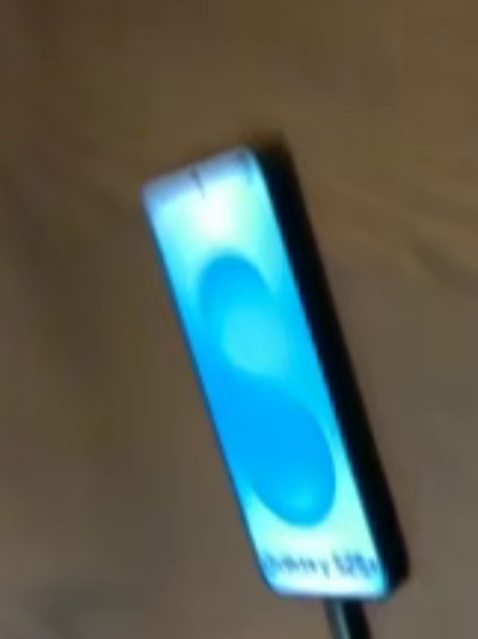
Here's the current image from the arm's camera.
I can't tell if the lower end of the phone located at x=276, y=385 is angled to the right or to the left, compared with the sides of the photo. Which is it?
to the right
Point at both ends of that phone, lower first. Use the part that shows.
x=344, y=611 and x=207, y=153
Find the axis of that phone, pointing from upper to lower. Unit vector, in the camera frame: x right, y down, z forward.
x=0.26, y=0.96, z=0.02
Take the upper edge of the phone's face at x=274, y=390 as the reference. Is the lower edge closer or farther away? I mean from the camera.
farther away
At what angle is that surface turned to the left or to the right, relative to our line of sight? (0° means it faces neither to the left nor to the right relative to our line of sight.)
53 degrees to the left
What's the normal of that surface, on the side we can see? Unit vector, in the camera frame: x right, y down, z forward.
x=-0.79, y=0.23, z=-0.57
